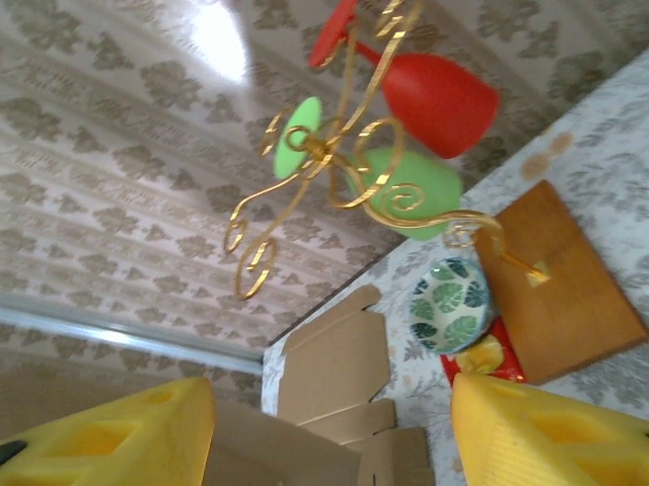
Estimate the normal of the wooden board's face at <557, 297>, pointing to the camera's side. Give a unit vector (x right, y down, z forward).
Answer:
x=-0.82, y=-0.33, z=-0.46
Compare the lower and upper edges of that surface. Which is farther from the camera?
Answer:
The upper edge
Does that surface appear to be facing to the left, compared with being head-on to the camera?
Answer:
Yes
